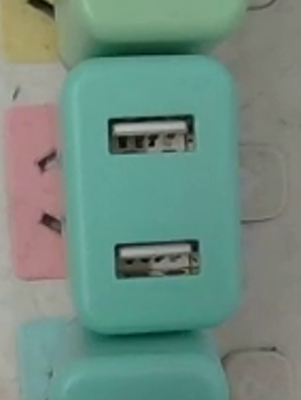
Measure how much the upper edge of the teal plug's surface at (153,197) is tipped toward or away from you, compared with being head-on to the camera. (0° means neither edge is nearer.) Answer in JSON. {"direction": "none", "degrees": 0}
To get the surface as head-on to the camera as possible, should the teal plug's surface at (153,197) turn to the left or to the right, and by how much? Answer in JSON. {"turn": "left", "degrees": 2}
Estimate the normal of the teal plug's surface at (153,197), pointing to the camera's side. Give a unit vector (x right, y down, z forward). [0.03, 0.00, -1.00]
